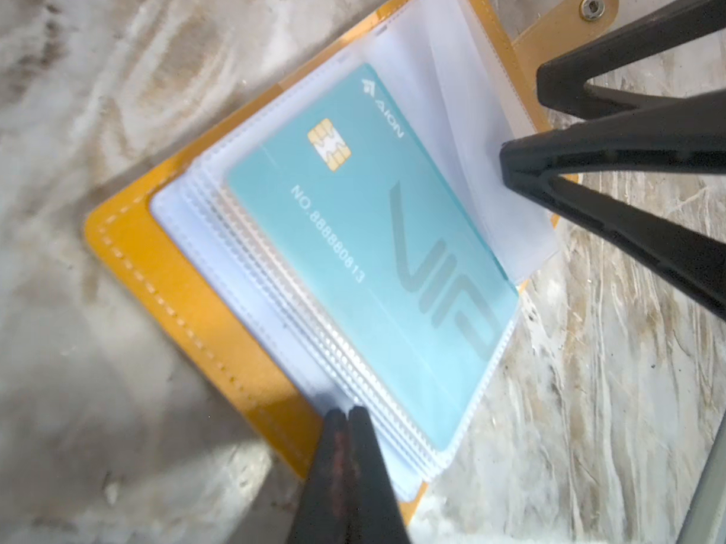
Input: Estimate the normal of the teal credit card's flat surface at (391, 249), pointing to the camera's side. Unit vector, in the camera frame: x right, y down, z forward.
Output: (0.57, -0.05, -0.82)
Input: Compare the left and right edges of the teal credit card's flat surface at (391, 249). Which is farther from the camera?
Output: right
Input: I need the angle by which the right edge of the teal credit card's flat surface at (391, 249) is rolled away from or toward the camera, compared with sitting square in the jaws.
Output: 32° away
